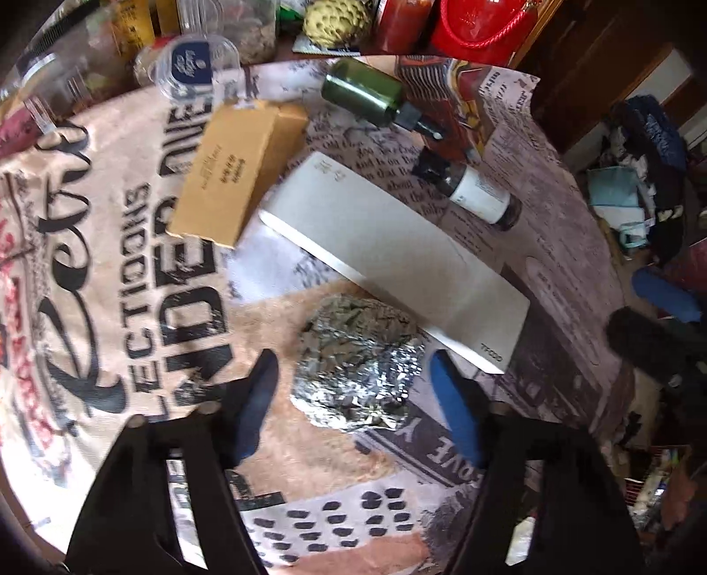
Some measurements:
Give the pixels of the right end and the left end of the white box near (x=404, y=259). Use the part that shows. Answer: (x=523, y=347) and (x=278, y=179)
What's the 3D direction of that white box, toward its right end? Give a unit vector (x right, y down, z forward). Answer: x=0.83, y=0.55, z=0.03
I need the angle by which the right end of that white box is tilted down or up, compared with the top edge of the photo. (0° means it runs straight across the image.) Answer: Down by 35 degrees.
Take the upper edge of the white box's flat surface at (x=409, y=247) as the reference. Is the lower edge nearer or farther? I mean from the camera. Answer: Nearer.
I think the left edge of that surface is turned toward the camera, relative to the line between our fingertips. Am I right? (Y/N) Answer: Y
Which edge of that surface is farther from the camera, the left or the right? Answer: Right.
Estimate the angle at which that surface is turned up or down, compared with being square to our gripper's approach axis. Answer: Up by 32 degrees.
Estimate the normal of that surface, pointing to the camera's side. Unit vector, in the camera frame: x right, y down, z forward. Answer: x=0.21, y=-0.27, z=-0.94
